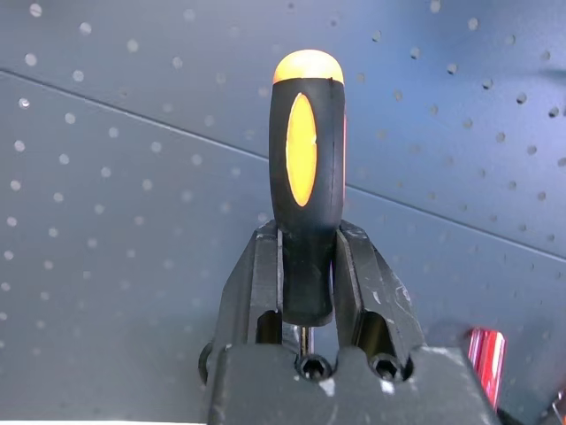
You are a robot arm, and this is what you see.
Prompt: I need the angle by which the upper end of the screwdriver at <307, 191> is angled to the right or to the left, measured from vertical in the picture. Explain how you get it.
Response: Ends: upper <308, 50>; lower <306, 327>
Result: 0 degrees

